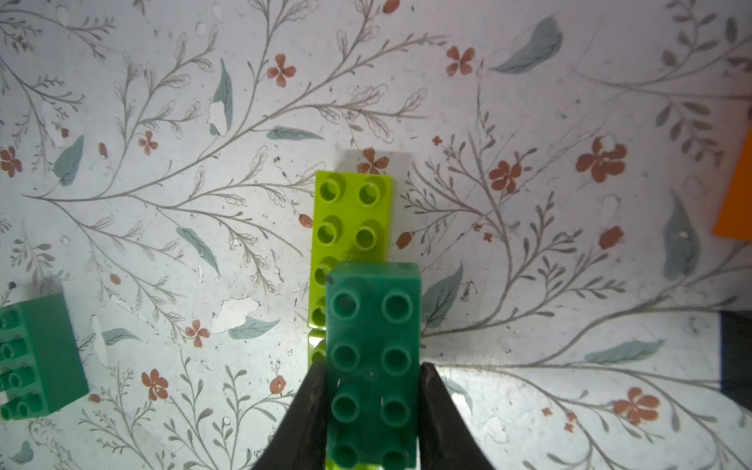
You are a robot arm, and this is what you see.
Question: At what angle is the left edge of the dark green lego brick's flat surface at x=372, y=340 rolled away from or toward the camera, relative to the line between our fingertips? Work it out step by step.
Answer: Normal (right, down, forward): [-0.01, -0.06, -1.00]
Line between the fingertips: [1.00, 0.01, 0.01]
Result: Away by 1 deg.

